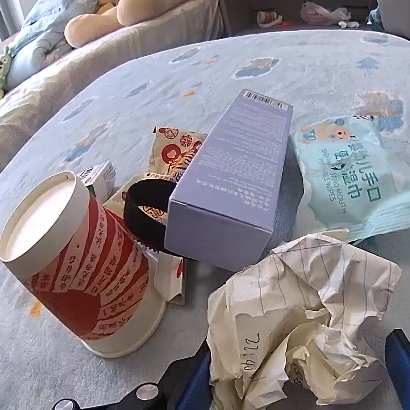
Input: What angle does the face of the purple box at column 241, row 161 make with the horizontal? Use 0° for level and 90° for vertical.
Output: 26 deg
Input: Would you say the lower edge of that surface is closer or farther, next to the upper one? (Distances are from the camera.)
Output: closer
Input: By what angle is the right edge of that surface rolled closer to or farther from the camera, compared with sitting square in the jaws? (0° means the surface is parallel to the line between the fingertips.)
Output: 22 deg farther from the camera
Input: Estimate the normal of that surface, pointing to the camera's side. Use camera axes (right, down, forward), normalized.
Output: [0.14, -0.73, -0.67]
